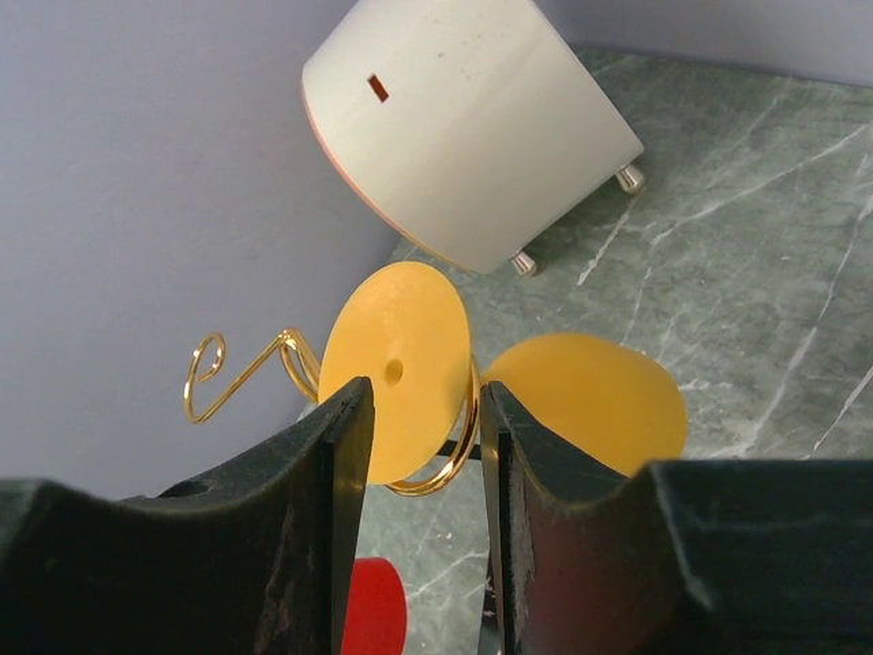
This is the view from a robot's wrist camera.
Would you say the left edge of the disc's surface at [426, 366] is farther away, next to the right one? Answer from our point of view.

yes

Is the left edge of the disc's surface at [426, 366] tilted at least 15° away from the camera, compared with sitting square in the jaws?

yes

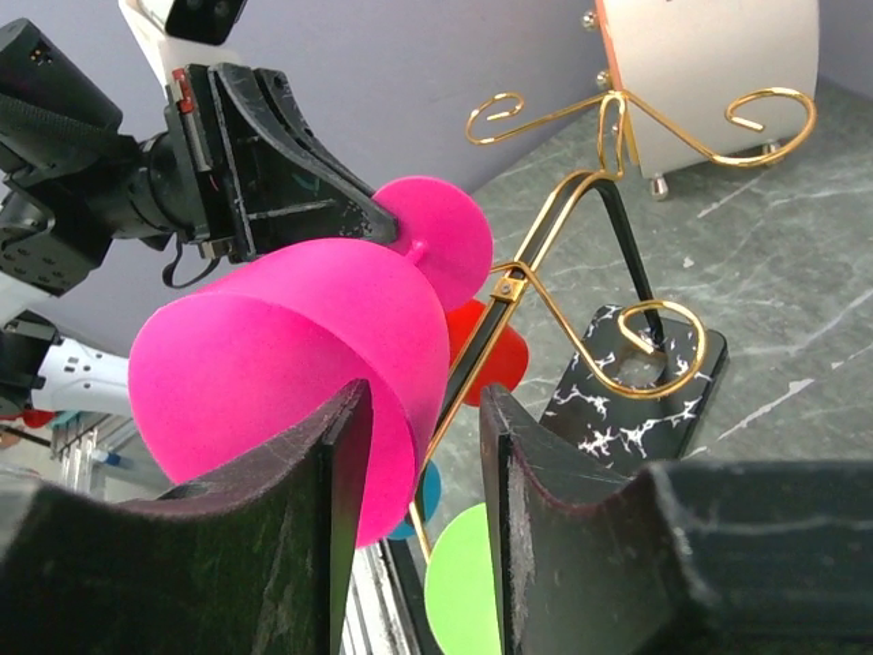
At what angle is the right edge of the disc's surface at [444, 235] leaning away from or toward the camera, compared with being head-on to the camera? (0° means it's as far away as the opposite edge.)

3° toward

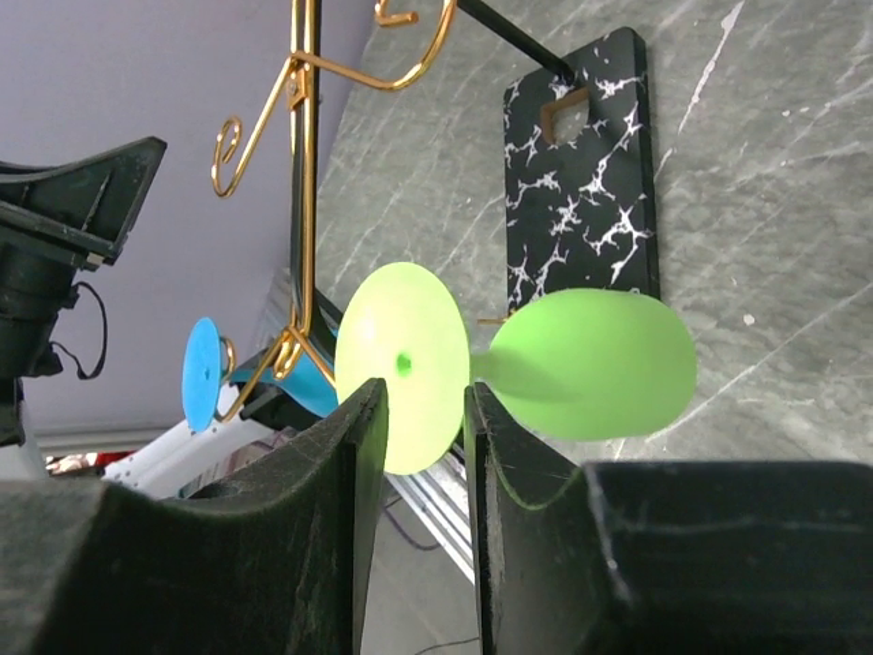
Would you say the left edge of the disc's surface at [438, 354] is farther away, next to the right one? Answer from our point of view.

yes

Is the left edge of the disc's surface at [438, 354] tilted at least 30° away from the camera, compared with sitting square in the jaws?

yes

